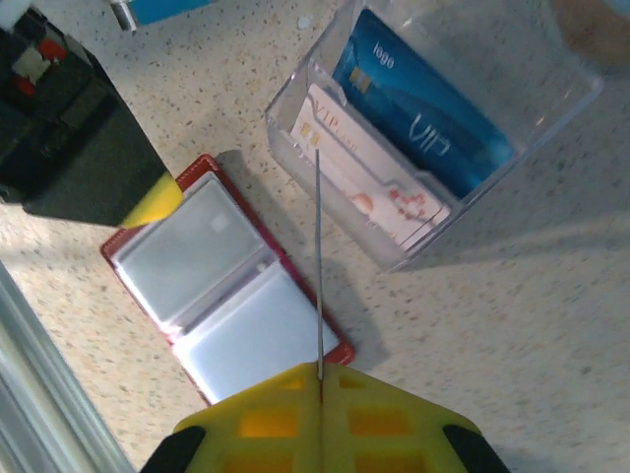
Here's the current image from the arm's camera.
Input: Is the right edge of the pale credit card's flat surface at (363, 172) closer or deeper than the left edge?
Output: Closer
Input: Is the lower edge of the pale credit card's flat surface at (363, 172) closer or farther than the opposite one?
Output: Farther
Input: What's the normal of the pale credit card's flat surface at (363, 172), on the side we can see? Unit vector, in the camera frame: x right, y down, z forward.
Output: x=-0.67, y=0.49, z=-0.56
